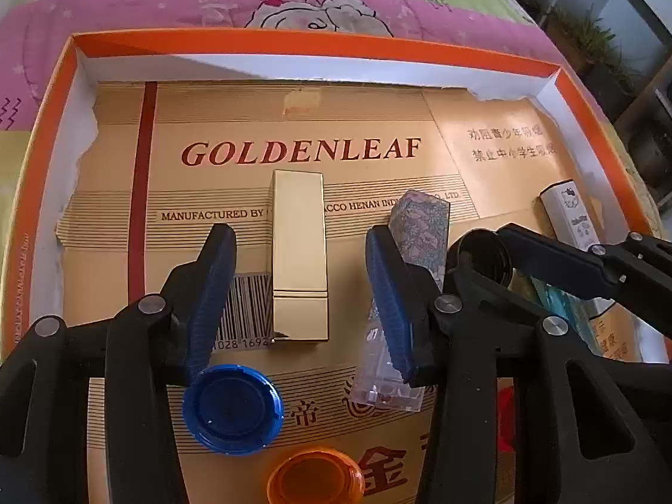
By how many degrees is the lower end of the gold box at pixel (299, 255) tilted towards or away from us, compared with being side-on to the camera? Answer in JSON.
{"direction": "towards", "degrees": 17}

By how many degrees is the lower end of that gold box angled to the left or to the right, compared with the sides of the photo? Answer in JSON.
{"direction": "right", "degrees": 2}

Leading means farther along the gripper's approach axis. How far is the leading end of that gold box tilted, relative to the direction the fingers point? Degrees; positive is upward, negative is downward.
41

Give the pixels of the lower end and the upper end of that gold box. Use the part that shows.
(302, 341) and (297, 169)

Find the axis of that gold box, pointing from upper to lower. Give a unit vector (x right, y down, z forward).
(0.07, 0.96, -0.28)

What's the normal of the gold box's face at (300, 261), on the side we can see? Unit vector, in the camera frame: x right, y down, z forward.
(0.29, -0.28, -0.91)

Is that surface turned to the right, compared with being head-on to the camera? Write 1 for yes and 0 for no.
1

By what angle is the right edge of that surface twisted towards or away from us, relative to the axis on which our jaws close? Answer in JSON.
{"direction": "away", "degrees": 11}

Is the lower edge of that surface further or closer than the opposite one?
Closer

